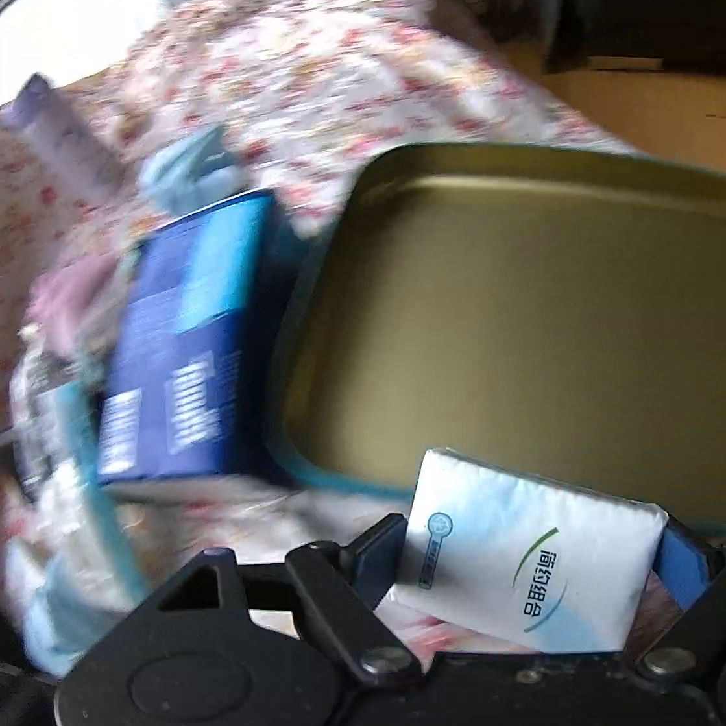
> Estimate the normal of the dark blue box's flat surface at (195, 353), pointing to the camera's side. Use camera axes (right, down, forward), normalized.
[-0.31, -0.37, -0.87]
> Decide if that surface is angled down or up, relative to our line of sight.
Up
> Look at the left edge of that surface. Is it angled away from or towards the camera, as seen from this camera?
Away
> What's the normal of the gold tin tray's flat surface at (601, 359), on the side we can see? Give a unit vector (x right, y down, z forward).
[-0.30, -0.36, -0.88]
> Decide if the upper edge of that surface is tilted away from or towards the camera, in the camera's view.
Away
